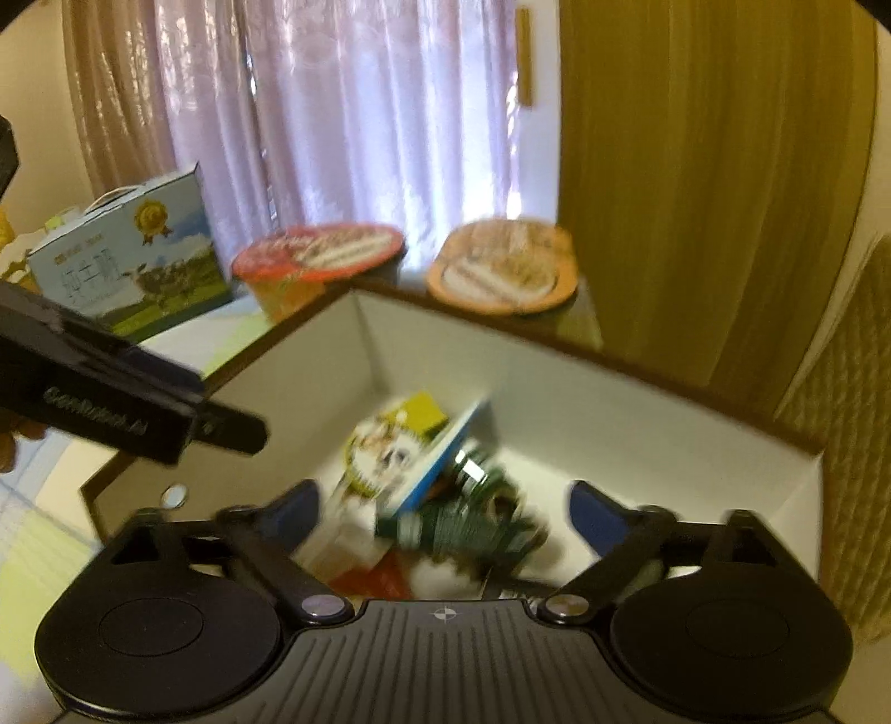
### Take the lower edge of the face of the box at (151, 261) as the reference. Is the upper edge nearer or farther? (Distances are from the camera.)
Nearer.

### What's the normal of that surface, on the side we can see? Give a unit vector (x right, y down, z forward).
[0.48, 0.56, -0.68]

